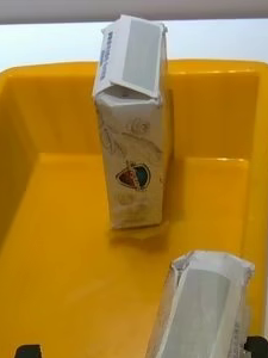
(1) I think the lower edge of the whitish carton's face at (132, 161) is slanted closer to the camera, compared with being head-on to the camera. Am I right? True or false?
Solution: false
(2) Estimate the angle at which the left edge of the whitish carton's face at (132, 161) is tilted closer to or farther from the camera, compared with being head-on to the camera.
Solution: 0°
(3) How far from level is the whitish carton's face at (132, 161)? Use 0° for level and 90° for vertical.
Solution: 88°
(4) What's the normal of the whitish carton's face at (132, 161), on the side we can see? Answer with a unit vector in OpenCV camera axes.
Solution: x=0.00, y=0.70, z=-0.71
